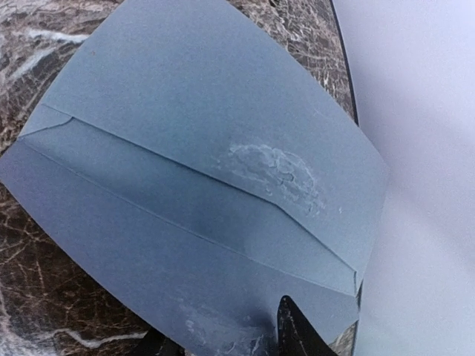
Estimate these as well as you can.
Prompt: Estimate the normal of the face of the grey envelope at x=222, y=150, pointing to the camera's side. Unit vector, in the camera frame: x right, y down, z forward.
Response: [0.54, -0.05, -0.84]

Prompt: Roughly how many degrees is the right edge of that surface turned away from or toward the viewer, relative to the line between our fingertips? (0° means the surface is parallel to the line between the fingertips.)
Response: Away by 31°

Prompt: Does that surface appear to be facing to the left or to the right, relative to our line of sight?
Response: Right

